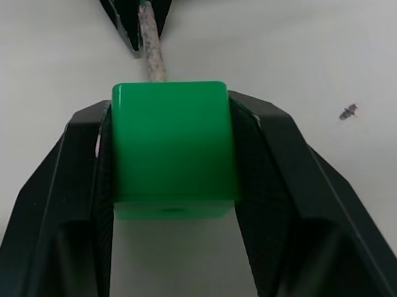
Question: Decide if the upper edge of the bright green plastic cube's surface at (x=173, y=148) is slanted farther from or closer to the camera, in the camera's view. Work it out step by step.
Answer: Normal (right, down, forward): [0.14, -0.23, -0.96]
Result: farther from the camera

